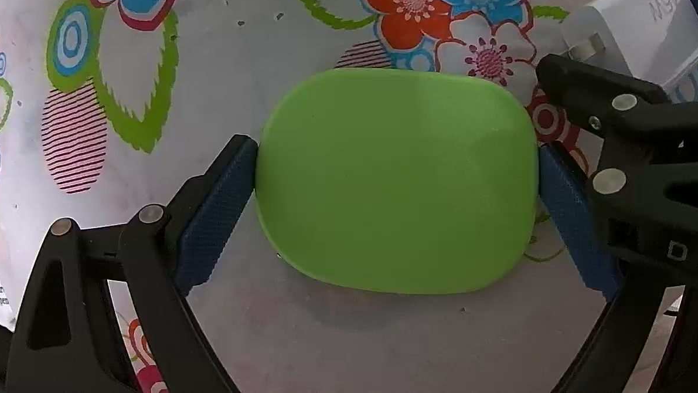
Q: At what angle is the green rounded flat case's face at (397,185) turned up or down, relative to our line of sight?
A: 4 degrees down
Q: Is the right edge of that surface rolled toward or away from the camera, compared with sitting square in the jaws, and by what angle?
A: 0 degrees
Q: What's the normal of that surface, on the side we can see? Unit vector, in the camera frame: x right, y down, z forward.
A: [-0.12, 0.09, -0.99]
